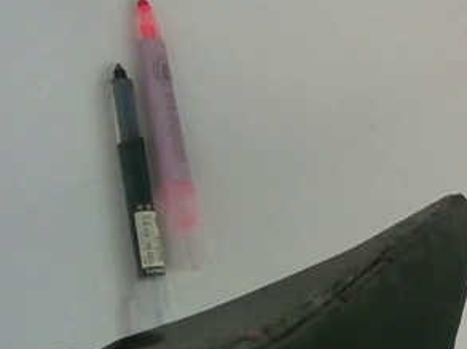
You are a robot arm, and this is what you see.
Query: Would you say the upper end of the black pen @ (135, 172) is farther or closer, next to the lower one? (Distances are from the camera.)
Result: Farther
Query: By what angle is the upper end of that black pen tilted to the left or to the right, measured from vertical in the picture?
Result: 9 degrees to the left
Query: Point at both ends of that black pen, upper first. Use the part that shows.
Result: (118, 66) and (153, 276)
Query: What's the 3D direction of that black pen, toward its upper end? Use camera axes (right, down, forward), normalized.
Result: [-0.17, -0.91, 0.39]
